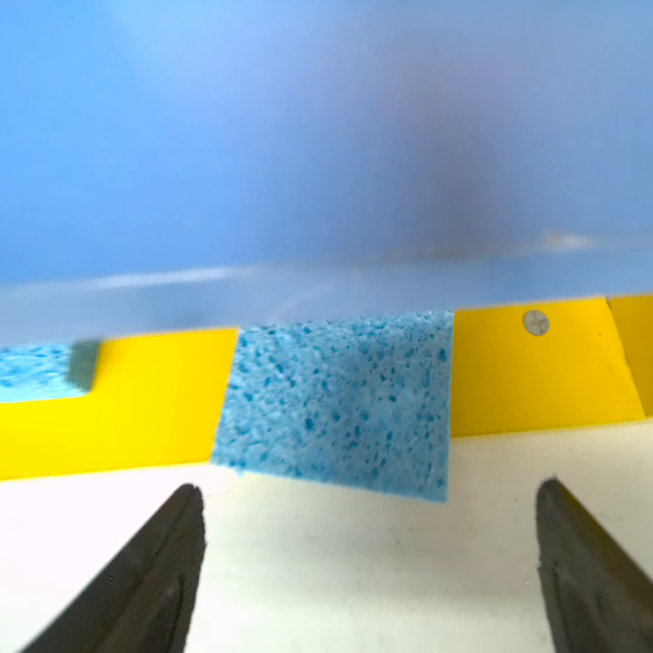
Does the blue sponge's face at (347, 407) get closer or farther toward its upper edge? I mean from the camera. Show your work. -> Normal (right, down, forward): (-0.08, -0.33, -0.94)
Result: Farther.
